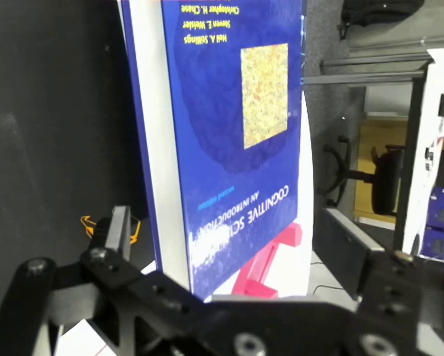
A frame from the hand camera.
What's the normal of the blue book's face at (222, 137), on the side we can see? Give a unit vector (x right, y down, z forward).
x=0.82, y=0.15, z=-0.55

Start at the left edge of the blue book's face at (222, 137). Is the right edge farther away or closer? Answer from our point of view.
farther away

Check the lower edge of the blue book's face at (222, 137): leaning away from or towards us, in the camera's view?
away from us

